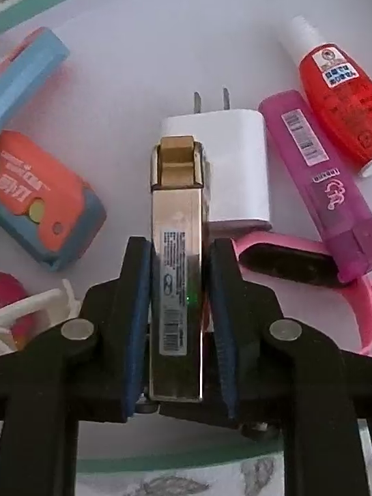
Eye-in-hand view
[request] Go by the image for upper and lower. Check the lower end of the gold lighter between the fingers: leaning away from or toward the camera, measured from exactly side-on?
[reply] Toward
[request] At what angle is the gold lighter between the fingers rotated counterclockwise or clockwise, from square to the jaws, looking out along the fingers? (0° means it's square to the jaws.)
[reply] 0°
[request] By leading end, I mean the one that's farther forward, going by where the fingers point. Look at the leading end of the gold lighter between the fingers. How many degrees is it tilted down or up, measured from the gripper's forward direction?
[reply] 50° up
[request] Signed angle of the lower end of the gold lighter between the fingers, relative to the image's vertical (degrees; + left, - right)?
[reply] 0
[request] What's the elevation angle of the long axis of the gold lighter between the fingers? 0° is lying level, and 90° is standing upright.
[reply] 3°
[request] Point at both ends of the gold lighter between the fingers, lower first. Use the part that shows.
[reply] x=177, y=401 and x=178, y=136
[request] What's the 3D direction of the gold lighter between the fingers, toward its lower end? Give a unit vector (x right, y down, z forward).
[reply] (0.00, 0.98, -0.19)
